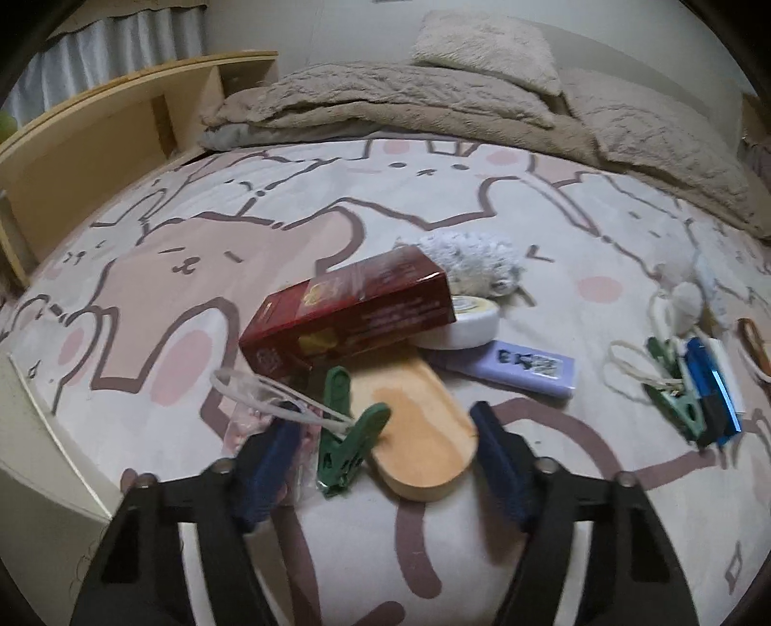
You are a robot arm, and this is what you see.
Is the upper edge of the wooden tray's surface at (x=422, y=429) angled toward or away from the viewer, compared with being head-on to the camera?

Away from the viewer.

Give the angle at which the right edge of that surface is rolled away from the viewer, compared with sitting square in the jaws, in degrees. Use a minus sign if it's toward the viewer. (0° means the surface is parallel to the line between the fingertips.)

-4

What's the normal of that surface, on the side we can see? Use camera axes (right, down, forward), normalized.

x=-0.06, y=-0.73, z=-0.68

